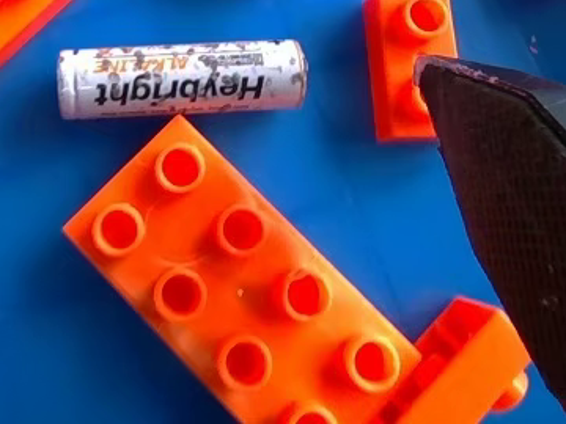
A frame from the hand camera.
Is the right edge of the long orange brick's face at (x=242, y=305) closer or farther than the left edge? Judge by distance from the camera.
farther
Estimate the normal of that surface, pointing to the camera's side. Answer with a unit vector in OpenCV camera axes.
(0.24, -0.02, -0.97)
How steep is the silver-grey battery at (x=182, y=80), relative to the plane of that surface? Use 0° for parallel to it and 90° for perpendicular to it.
1 degree
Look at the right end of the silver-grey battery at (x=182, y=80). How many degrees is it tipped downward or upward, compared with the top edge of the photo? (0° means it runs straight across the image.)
3 degrees upward
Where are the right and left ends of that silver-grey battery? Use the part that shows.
(x=308, y=74) and (x=58, y=86)
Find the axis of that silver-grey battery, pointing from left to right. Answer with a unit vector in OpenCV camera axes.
(0.96, -0.09, 0.26)
